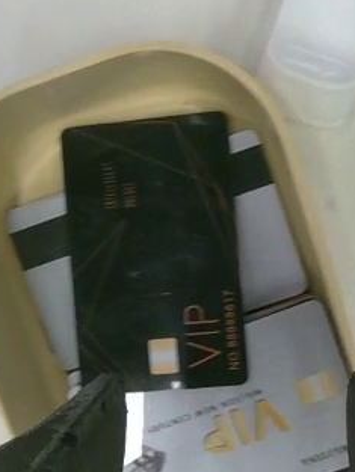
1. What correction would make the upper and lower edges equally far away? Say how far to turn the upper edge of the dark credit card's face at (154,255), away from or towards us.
Turn it 3 degrees towards us.
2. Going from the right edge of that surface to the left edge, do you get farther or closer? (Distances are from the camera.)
Farther.
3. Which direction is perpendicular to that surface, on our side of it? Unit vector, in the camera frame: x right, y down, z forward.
(-0.12, -0.09, -0.99)
